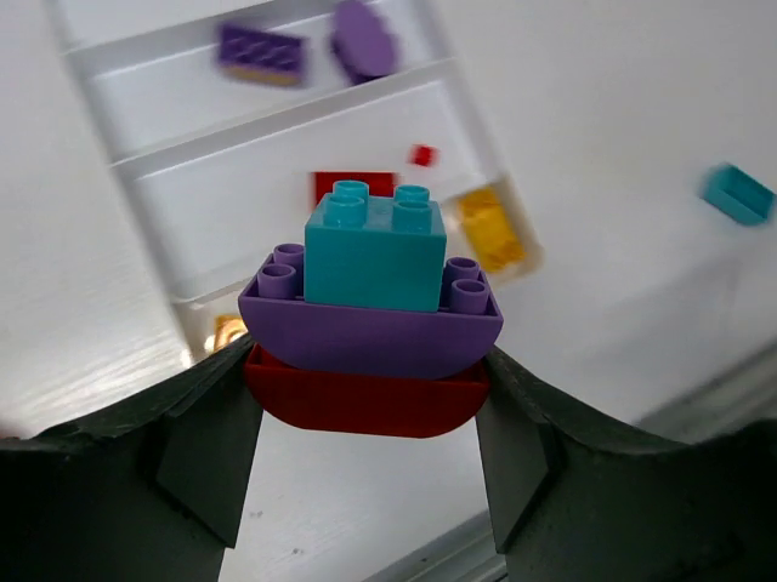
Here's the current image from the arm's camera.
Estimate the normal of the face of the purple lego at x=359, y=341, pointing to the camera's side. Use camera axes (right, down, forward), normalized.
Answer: [-0.05, 0.48, -0.88]
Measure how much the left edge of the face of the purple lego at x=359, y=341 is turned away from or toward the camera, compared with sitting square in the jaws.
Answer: away from the camera by 2 degrees
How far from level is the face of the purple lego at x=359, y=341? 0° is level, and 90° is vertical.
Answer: 37 degrees
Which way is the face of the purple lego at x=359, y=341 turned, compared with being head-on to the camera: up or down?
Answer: down
